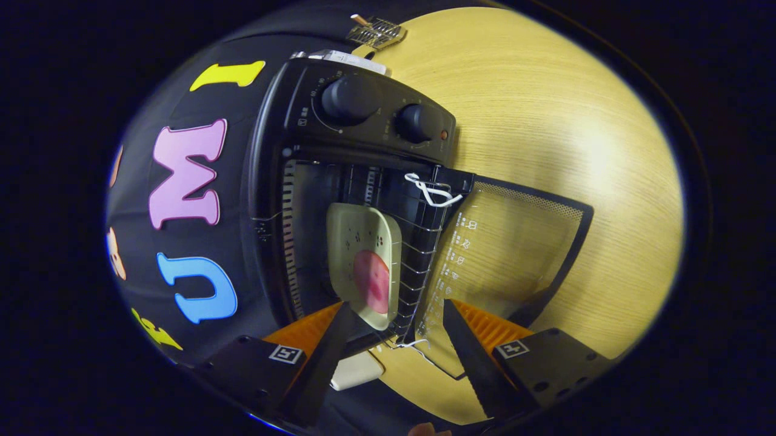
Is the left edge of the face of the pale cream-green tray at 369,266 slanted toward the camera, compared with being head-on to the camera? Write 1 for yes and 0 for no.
0

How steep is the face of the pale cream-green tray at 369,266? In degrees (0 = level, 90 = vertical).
5 degrees

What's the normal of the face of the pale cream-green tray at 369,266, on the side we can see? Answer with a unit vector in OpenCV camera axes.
(-0.80, 0.07, -0.59)

